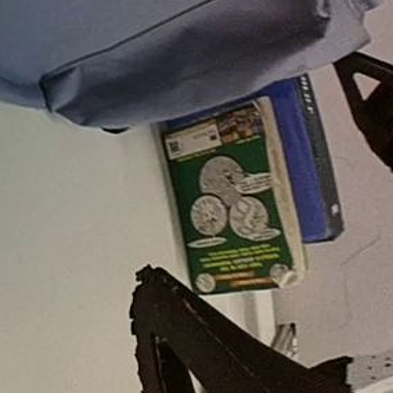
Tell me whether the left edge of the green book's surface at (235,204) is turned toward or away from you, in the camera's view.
Away
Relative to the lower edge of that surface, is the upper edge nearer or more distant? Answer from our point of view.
Nearer
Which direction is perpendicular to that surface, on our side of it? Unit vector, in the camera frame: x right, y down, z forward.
x=-0.42, y=0.20, z=-0.88
